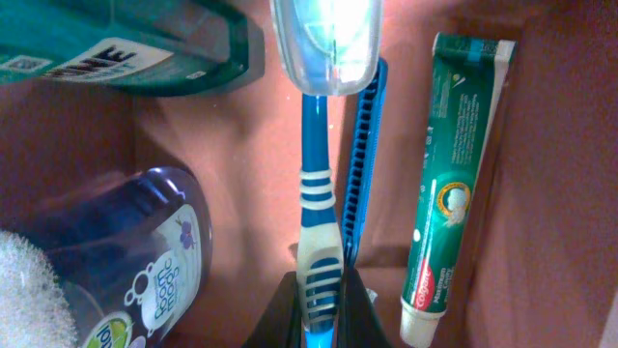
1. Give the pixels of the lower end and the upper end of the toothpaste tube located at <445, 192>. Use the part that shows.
<413, 346> and <477, 34>
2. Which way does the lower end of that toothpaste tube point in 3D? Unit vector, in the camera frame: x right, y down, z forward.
[-0.12, 0.97, 0.19]
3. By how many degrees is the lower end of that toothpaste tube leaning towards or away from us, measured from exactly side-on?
13 degrees away
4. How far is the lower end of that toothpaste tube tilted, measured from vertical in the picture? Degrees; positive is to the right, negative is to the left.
-12
